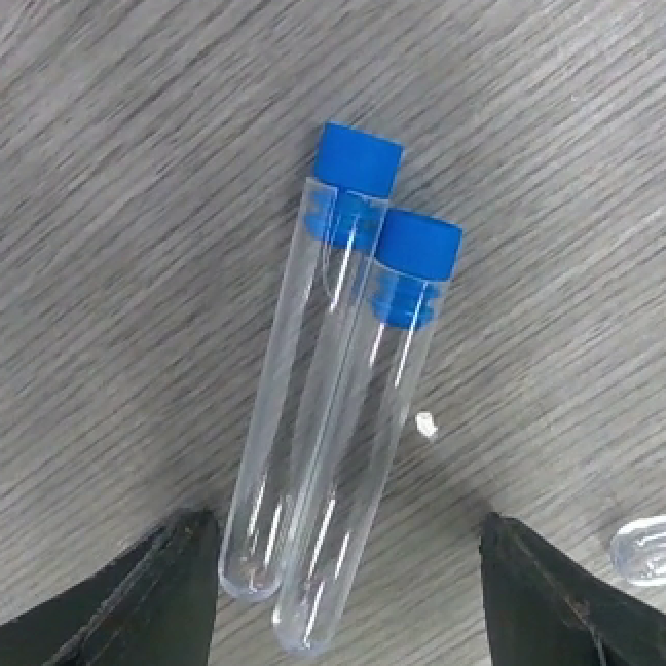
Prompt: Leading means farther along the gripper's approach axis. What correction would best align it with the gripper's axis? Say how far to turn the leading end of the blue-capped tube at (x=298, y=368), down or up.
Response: turn it 64° down

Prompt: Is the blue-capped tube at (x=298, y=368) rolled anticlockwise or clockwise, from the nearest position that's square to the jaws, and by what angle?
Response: 17° clockwise

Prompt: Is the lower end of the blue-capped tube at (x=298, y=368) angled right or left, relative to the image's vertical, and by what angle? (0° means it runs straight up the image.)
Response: 14° left

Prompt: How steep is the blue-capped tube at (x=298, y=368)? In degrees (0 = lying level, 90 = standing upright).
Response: 4°

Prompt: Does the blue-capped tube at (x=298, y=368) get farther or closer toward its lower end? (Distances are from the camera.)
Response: farther

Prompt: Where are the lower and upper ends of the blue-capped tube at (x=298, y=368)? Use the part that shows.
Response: (x=239, y=598) and (x=359, y=131)

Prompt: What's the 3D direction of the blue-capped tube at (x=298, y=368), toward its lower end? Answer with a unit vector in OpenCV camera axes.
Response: x=-0.25, y=0.92, z=0.30

